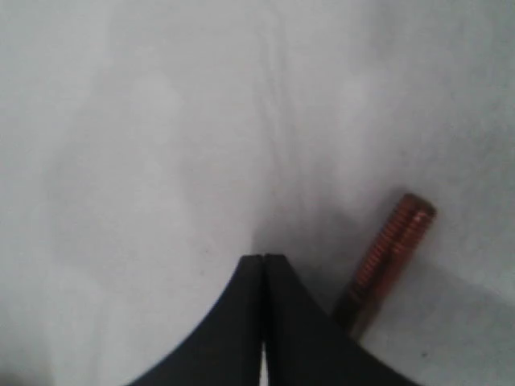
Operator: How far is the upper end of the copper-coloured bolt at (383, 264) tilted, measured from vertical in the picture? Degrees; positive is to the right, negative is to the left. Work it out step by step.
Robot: Ends: upper (422, 199); lower (345, 330)
Result: 30
